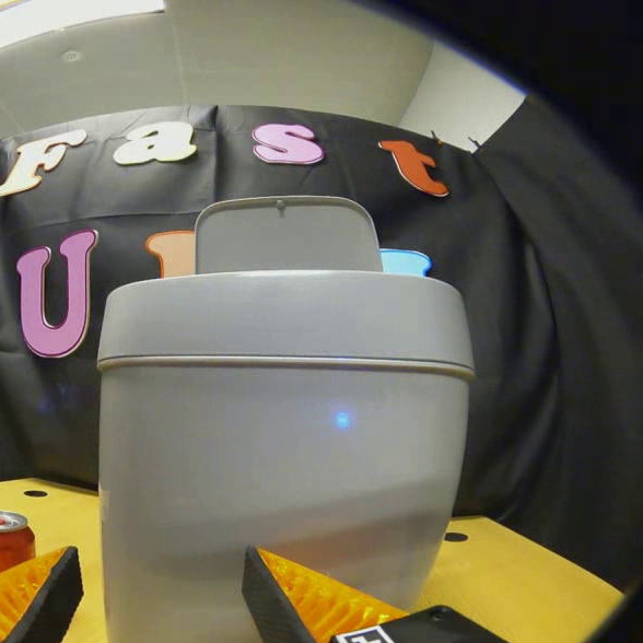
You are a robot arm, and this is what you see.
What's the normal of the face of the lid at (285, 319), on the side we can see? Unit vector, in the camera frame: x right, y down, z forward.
[0.16, -0.26, -0.95]
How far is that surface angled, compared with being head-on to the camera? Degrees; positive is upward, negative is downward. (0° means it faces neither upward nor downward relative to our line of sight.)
15
